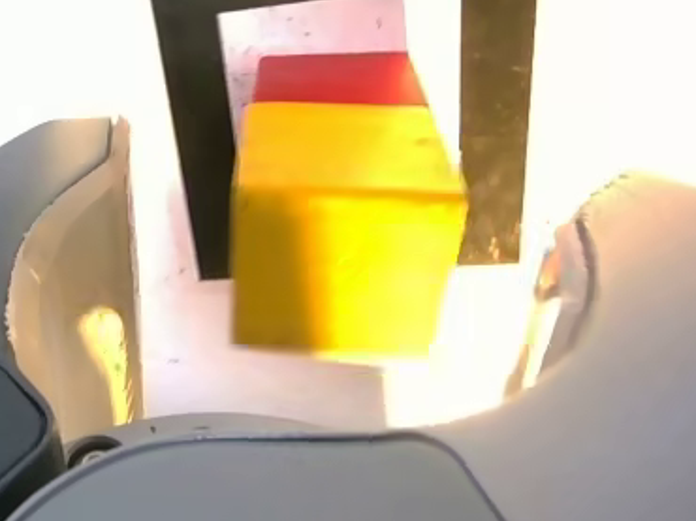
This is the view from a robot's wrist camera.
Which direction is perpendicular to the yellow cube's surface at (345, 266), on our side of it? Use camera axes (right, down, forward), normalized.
x=0.07, y=0.53, z=-0.85
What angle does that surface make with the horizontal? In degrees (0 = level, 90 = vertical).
3°
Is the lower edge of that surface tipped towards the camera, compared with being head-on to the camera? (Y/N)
N
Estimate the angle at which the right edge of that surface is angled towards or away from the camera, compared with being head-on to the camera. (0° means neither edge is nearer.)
4° away from the camera
